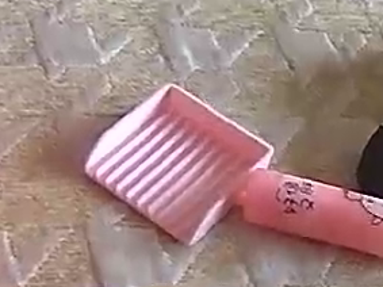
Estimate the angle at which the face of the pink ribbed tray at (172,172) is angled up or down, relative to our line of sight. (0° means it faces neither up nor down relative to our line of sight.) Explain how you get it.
Normal (right, down, forward): x=0.13, y=-0.65, z=-0.75
Result: Up by 39 degrees

